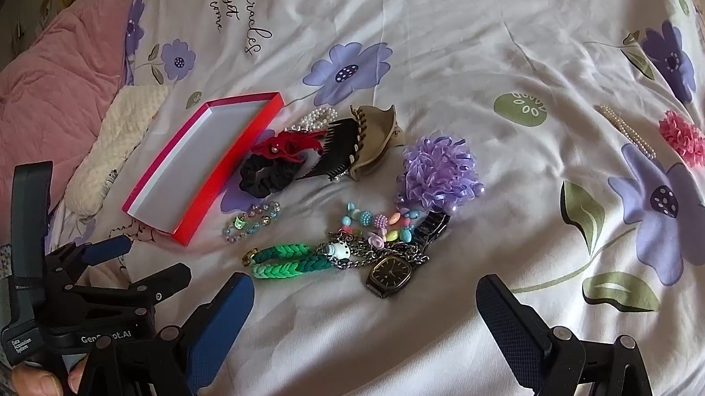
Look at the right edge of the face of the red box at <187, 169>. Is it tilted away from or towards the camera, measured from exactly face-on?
Towards the camera.
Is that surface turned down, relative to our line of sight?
No.
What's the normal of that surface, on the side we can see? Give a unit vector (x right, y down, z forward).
(-0.23, -0.60, -0.77)
